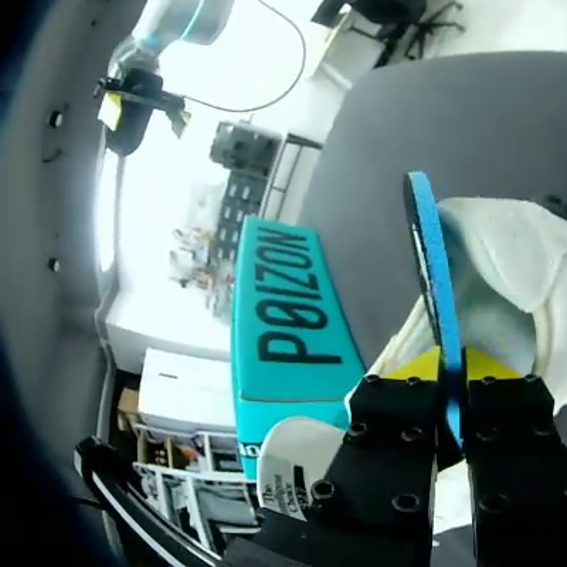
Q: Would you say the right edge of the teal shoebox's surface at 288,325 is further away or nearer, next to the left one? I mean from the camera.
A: Further away
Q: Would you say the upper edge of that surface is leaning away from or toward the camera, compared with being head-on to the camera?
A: Away
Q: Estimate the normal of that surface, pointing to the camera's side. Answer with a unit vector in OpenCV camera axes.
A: x=0.20, y=-0.77, z=-0.60
